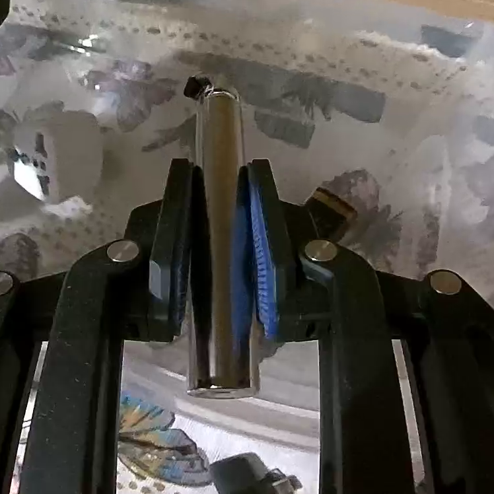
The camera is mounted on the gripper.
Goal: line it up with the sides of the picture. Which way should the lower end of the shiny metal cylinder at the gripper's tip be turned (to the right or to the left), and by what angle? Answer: 0 deg
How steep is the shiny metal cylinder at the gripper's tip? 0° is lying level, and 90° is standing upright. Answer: 4 deg
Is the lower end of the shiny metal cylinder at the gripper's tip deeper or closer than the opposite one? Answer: closer
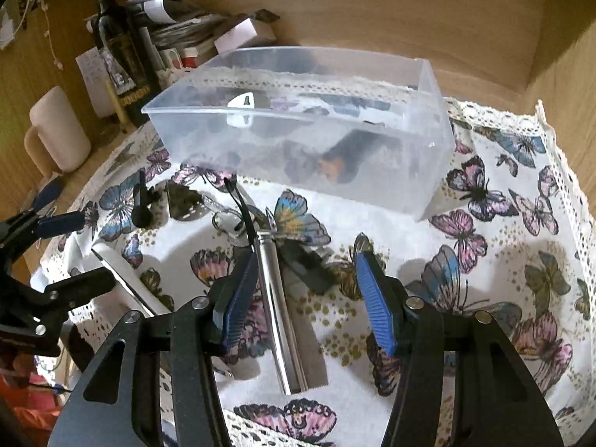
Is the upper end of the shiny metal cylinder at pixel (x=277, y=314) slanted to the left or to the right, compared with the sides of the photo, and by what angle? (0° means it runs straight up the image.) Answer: 10 deg left
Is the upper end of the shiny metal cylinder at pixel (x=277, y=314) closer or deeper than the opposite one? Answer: deeper
